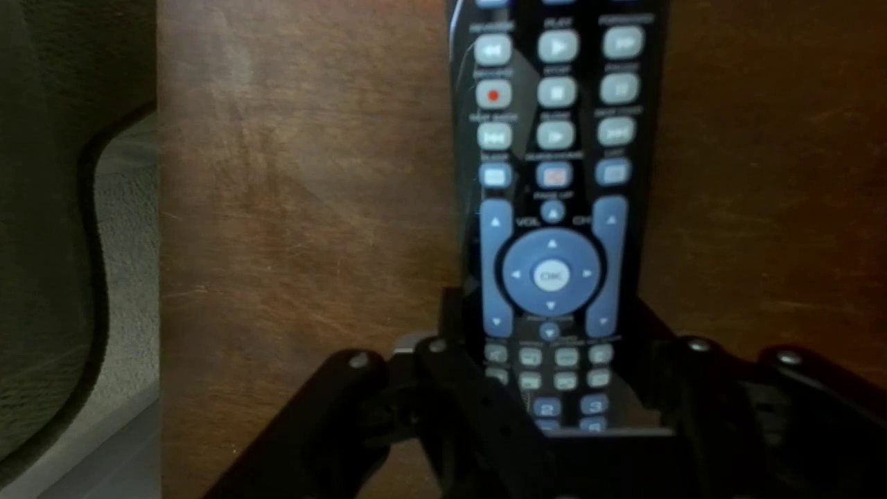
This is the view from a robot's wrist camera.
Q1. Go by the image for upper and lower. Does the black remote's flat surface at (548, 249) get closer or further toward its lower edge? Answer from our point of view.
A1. Further

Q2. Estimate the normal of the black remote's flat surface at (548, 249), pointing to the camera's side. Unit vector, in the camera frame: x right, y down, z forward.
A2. x=-0.11, y=0.37, z=-0.92

